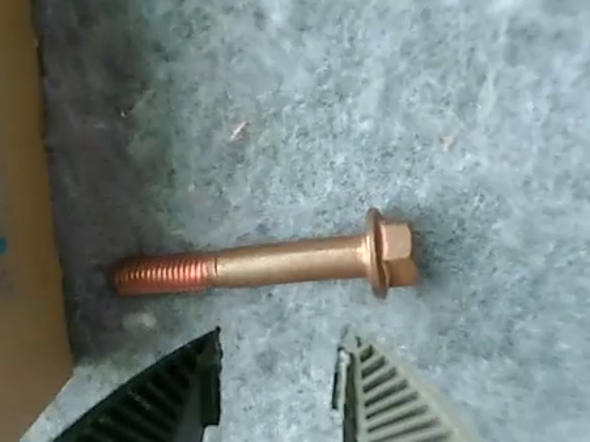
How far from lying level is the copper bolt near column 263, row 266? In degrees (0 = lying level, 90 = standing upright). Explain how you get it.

Ends: right column 416, row 251; left column 111, row 281
Axis, left to right (right, down, forward): (0.97, -0.11, -0.20)
Up: (-0.12, 0.30, -0.95)
Result: 2°.

